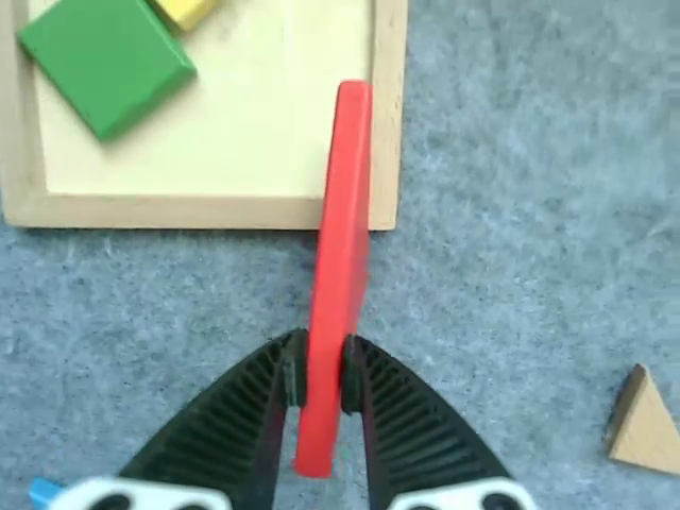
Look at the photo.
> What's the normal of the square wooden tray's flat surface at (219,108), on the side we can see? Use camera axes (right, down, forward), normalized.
[-0.01, 0.18, -0.98]
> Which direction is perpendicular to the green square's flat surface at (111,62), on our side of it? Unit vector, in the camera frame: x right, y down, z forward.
[-0.01, 0.21, -0.98]
